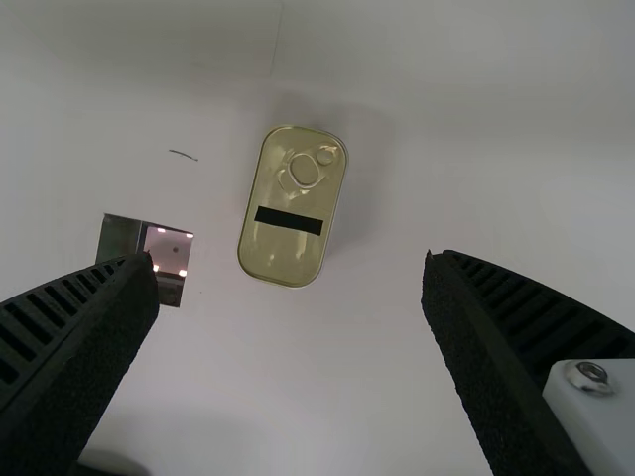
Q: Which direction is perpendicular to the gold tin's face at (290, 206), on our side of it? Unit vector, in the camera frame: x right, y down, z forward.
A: x=0.00, y=0.04, z=-1.00
